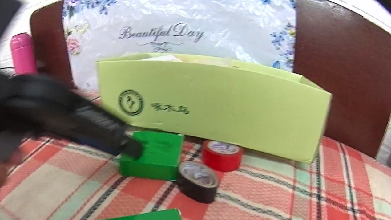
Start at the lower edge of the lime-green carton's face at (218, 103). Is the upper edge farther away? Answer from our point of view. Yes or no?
No.
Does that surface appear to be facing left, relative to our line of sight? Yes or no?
Yes.
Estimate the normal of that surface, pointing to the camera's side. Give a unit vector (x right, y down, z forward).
x=-0.24, y=0.30, z=-0.92
